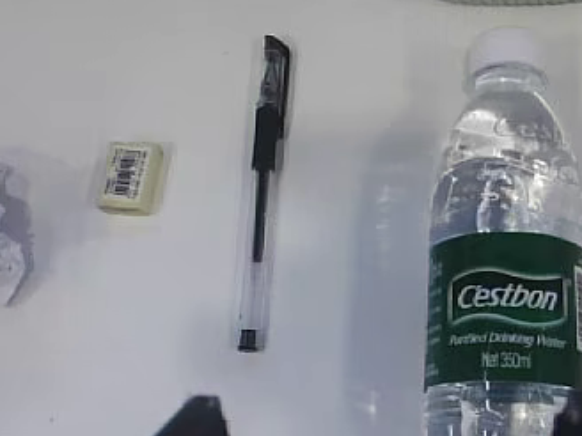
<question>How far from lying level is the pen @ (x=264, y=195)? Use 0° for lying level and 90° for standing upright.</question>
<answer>4 degrees</answer>
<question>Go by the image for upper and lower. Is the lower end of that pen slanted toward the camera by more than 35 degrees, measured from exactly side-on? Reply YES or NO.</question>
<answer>NO</answer>
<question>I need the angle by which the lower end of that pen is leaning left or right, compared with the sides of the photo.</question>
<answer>5 degrees left</answer>
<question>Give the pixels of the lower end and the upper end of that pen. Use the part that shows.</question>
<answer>(x=250, y=352) and (x=277, y=36)</answer>
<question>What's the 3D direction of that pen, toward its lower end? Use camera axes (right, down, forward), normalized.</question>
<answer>x=-0.08, y=0.96, z=-0.26</answer>
